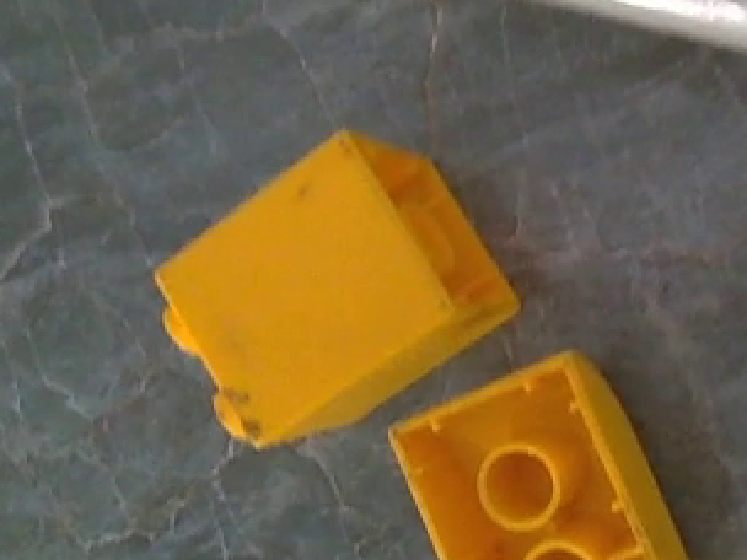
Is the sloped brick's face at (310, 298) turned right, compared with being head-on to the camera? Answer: No
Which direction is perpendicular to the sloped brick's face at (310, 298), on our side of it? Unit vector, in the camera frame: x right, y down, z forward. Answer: (-0.43, -0.02, -0.90)
